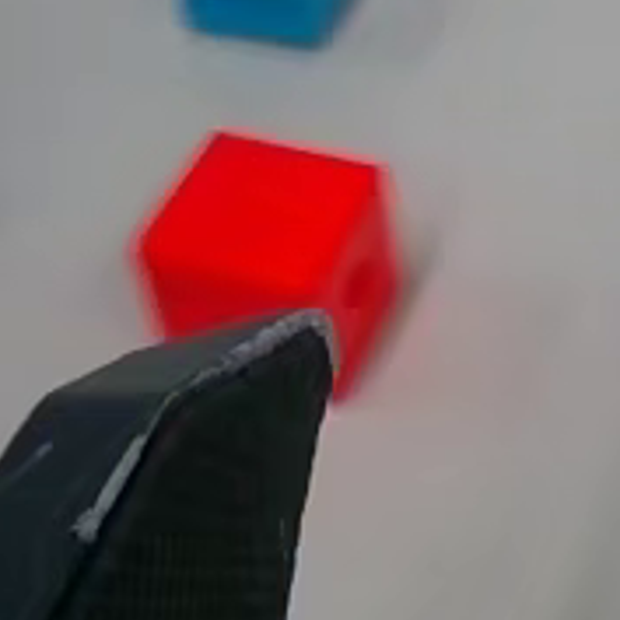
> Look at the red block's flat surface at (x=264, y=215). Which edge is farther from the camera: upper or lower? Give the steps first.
Normal (right, down, forward): x=-0.12, y=-0.62, z=-0.77
Result: Upper.
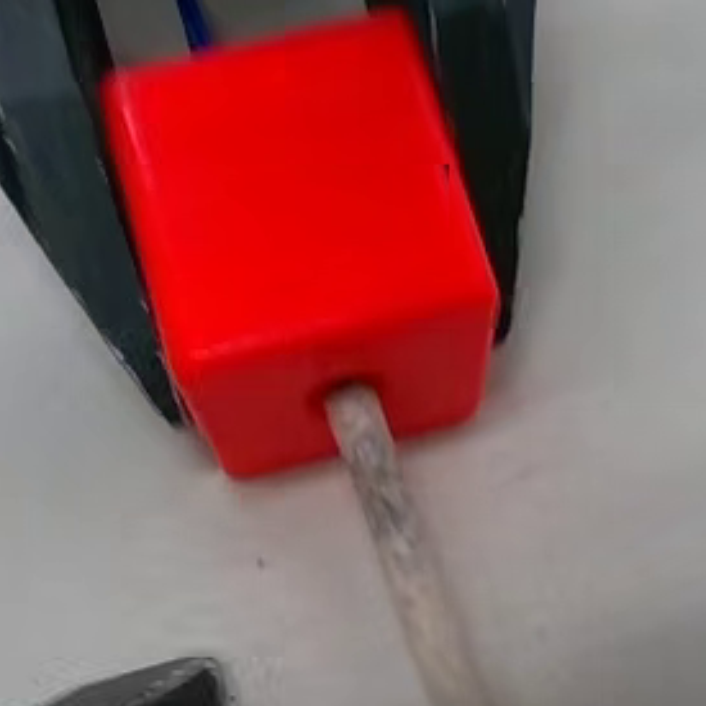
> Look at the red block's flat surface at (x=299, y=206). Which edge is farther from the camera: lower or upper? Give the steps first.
Normal (right, down, forward): x=-0.07, y=-0.43, z=-0.90
Result: Upper.
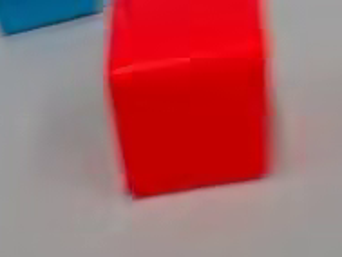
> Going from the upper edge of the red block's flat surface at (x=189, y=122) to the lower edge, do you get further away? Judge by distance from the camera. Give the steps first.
Normal (right, down, forward): x=0.04, y=0.50, z=-0.87
Result: Yes.
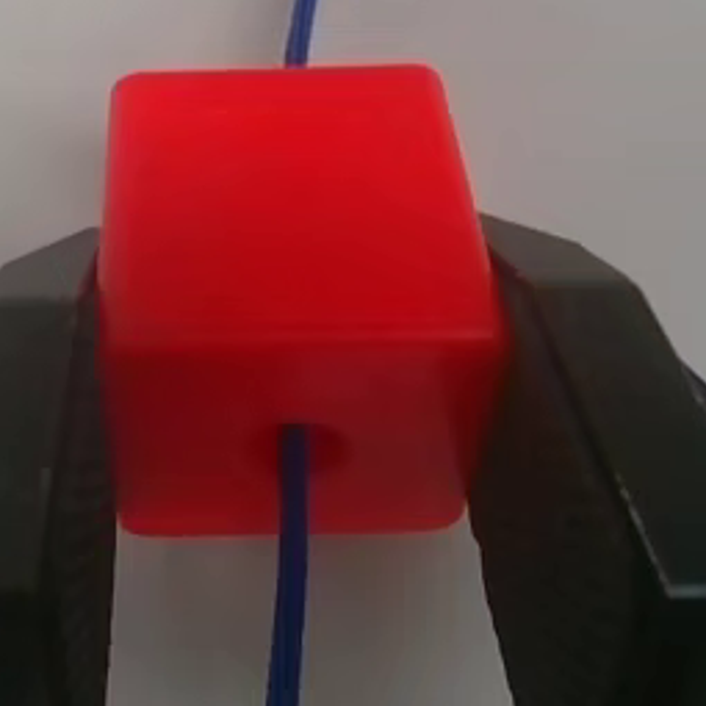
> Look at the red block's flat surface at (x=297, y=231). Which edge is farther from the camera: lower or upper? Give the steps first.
Normal (right, down, forward): x=0.04, y=-0.54, z=-0.84
Result: Upper.
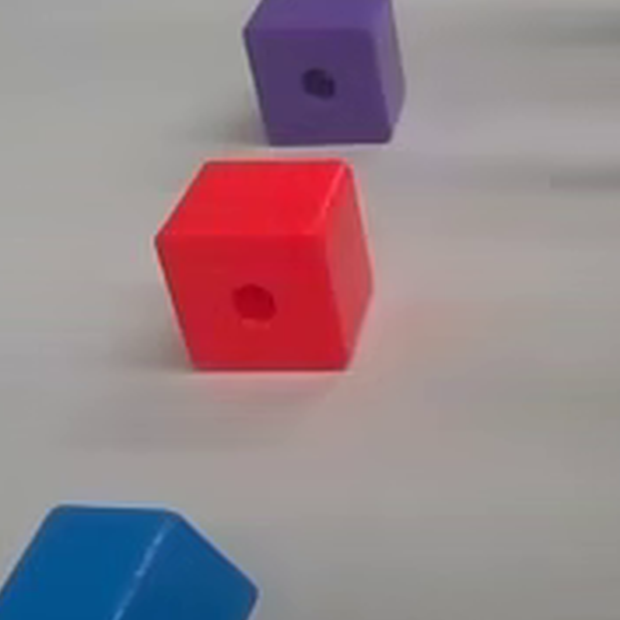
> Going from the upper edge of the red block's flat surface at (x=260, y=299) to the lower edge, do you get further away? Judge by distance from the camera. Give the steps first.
Normal (right, down, forward): x=-0.23, y=0.53, z=-0.81
Result: Yes.
